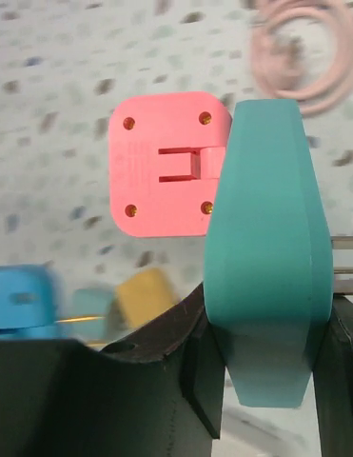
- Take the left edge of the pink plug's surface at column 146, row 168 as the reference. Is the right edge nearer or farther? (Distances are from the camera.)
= nearer
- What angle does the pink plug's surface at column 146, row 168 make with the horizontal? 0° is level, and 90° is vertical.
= 9°
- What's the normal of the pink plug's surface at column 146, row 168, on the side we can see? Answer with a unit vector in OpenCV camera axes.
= [-0.39, 0.01, -0.92]
